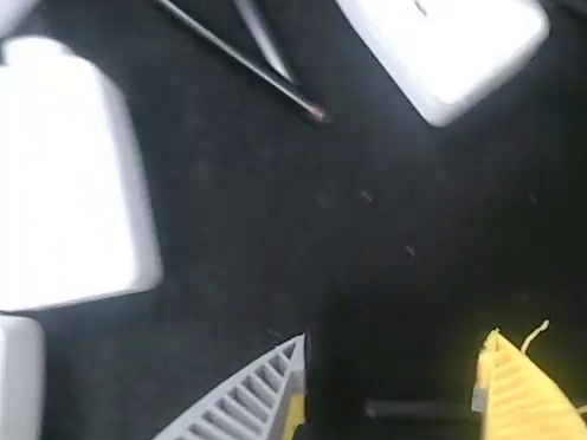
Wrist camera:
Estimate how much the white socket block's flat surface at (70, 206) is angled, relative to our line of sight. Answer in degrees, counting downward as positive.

-4

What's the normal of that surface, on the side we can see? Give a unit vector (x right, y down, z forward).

[0.00, -0.06, -1.00]

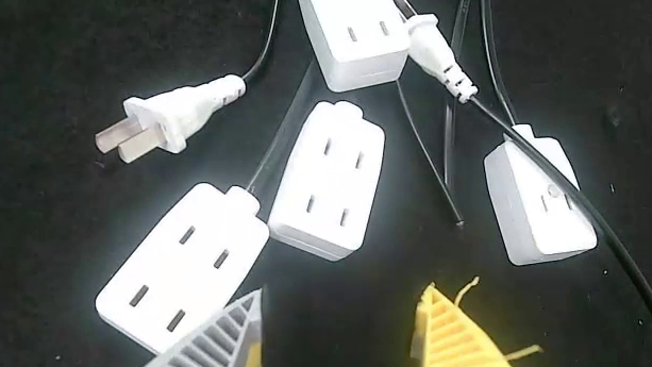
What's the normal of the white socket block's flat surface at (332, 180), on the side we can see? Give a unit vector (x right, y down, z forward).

[0.33, -0.34, -0.88]

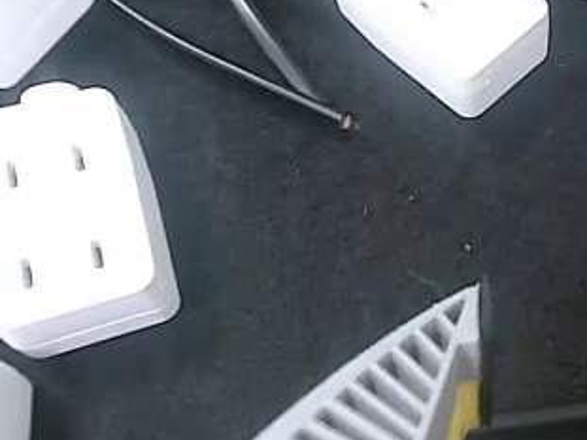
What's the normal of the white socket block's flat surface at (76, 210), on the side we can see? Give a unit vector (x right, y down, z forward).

[-0.12, -0.40, -0.91]

